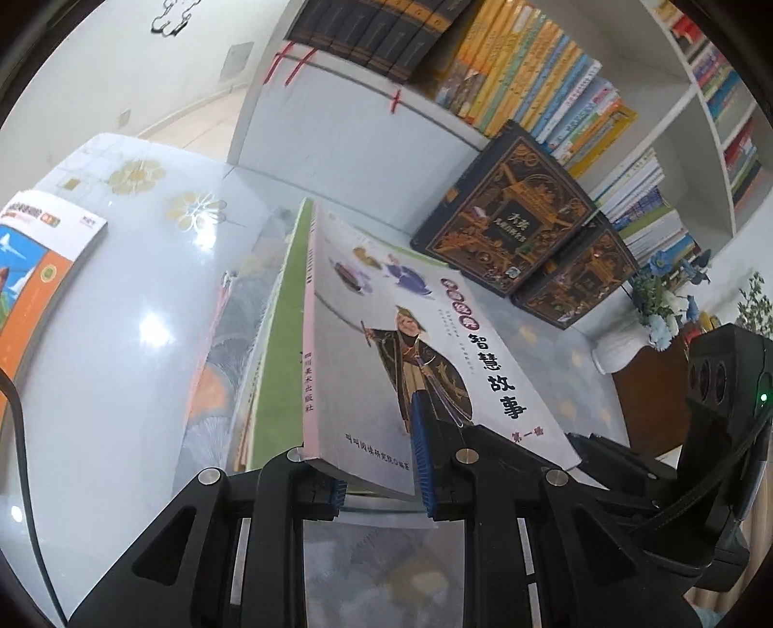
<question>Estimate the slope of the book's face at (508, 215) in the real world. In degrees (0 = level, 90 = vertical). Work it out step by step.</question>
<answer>Normal (right, down, forward): [0.02, 0.74, -0.67]
Up: [0.49, -0.56, -0.67]
Result: 87°</answer>
